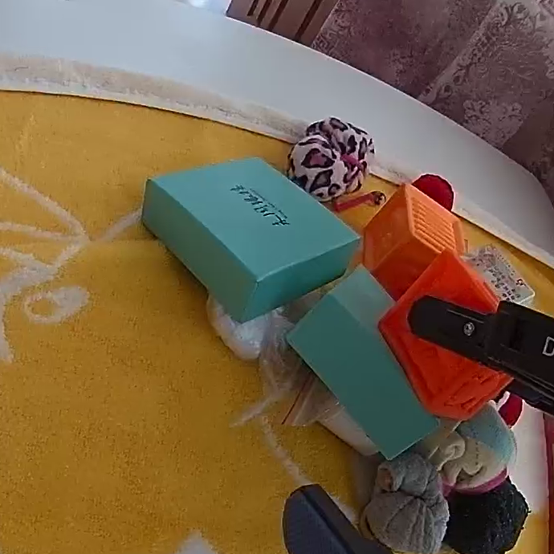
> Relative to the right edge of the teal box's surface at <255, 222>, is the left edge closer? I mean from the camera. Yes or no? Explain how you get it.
Normal (right, down, forward): (0.33, -0.68, -0.65)
Result: Yes.
